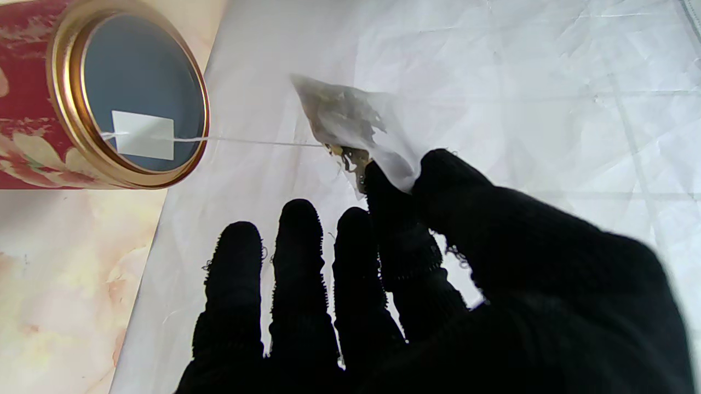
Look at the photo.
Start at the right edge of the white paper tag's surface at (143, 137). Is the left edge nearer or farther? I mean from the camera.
Nearer

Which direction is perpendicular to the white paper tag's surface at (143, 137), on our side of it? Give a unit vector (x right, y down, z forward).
x=0.99, y=-0.04, z=-0.12

